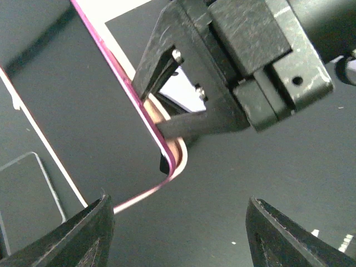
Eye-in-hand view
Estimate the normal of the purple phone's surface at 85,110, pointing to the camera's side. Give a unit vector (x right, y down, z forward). x=-0.24, y=0.11, z=-0.96
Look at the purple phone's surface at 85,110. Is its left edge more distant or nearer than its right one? More distant
